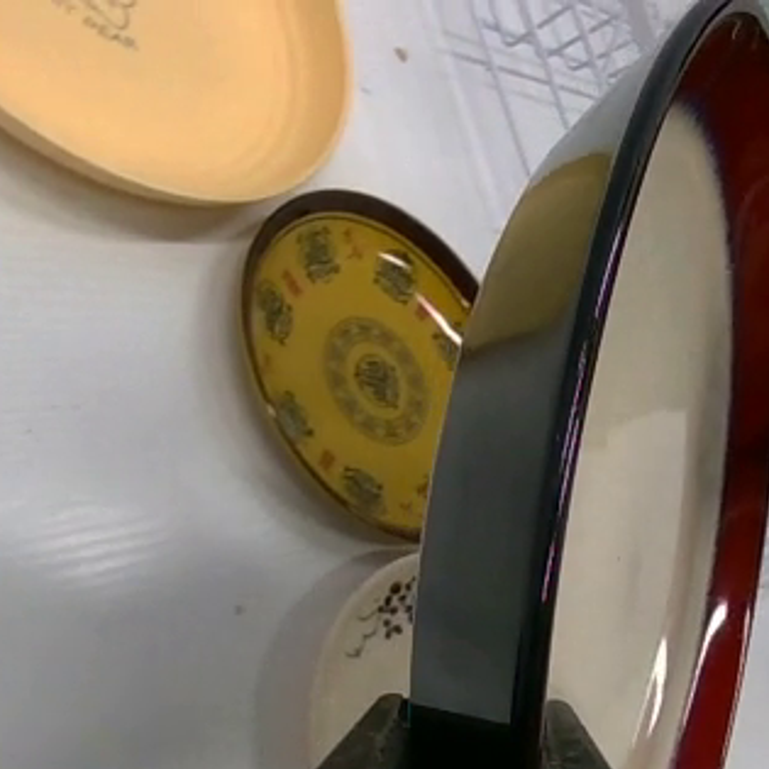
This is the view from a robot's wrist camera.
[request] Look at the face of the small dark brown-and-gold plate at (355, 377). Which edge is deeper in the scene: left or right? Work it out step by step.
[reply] Normal (right, down, forward): x=0.65, y=-0.36, z=-0.67
Result: The right edge
